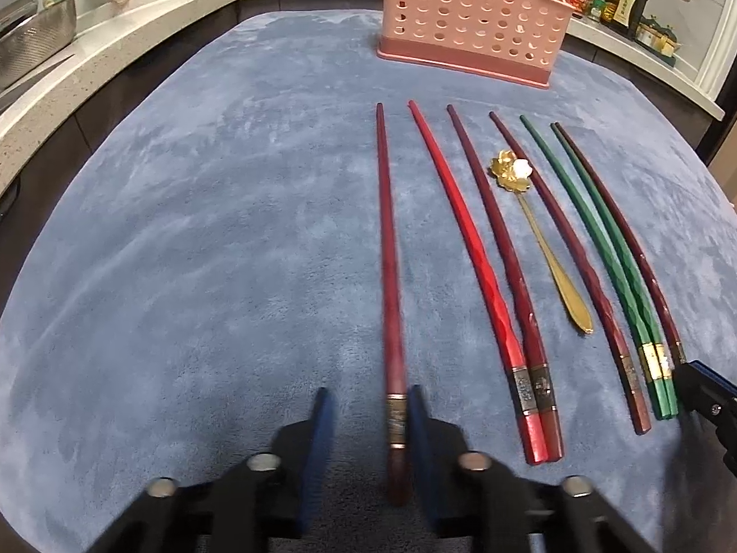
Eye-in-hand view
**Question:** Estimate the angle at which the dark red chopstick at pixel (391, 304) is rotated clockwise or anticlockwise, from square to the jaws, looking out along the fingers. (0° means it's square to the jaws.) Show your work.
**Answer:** Ends: upper (379, 103); lower (398, 505)
Axis, lower to upper (right, down, forward): (-0.01, -0.84, 0.55)
Fingers: (-0.01, -0.18, 0.98)
Result: Anticlockwise by 1 degree.

